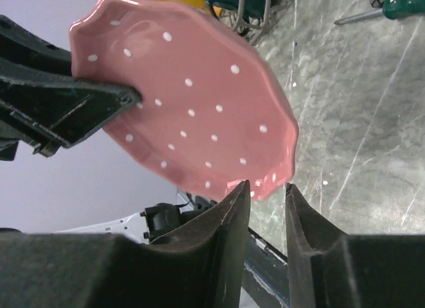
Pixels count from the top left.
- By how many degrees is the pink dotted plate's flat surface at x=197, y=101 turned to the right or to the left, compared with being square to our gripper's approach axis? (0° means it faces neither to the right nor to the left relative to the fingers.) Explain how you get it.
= Normal (right, down, forward): [-0.44, 0.67, -0.60]
Fingers: [0.15, -0.77, 0.62]
Result: 17 degrees left
